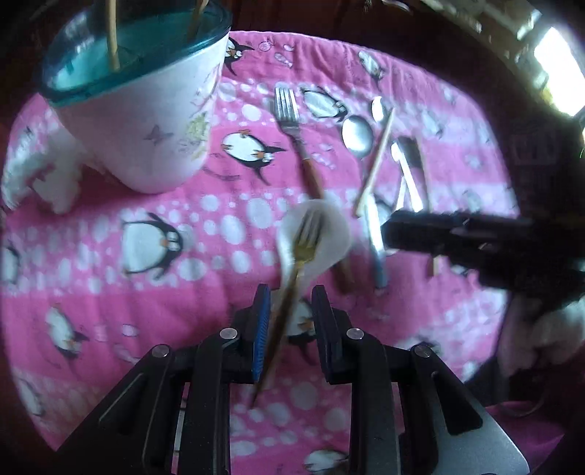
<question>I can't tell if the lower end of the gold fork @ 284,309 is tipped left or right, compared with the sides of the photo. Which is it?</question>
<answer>Left</answer>
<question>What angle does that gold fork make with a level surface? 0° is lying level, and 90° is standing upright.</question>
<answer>0°</answer>
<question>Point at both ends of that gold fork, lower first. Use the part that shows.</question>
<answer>252,407 and 315,209</answer>
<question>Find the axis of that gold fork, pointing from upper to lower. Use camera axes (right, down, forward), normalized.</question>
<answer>[-0.29, 0.88, -0.38]</answer>
